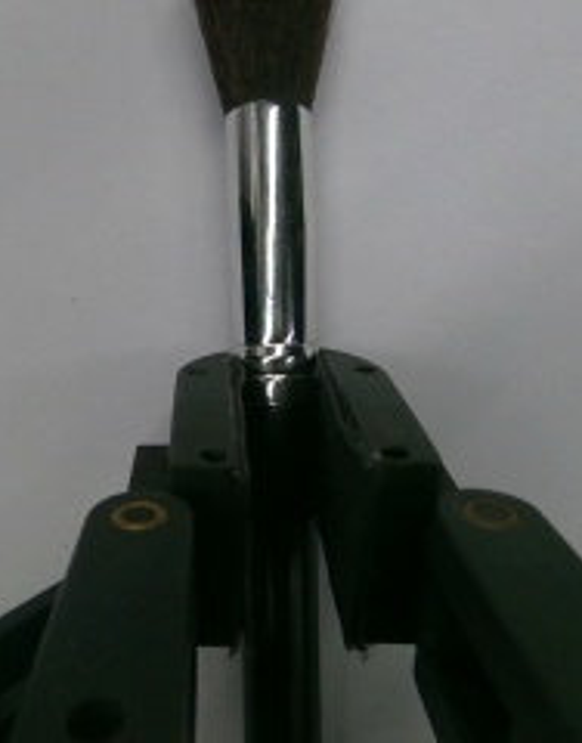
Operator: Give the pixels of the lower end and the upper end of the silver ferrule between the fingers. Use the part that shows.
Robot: (278,360) and (264,102)
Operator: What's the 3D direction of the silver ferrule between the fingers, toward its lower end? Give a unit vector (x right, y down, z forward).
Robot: x=0.05, y=1.00, z=-0.02
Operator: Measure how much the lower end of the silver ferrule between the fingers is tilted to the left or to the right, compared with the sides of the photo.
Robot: 3° to the right
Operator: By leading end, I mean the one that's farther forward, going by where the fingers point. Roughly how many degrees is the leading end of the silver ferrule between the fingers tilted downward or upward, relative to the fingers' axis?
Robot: 71° upward
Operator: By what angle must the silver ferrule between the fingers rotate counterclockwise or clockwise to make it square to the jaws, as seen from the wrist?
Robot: turn it 3° clockwise
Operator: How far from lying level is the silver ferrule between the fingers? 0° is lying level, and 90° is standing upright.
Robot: 2°
